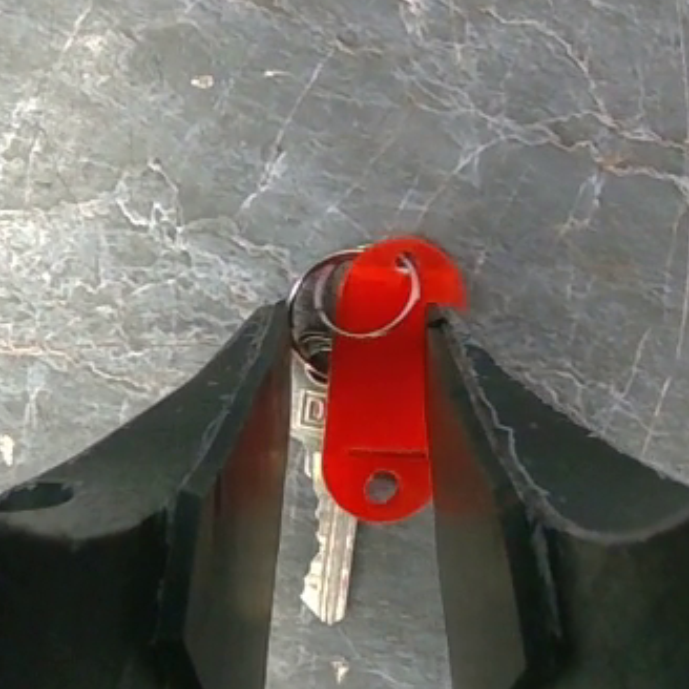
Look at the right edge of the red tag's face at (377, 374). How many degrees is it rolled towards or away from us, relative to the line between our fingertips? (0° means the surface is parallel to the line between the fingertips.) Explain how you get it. Normal (right, down, forward): (-0.04, 0.15, -0.99)
Line between the fingertips: (1.00, 0.00, -0.02)
Result: 1 degree towards
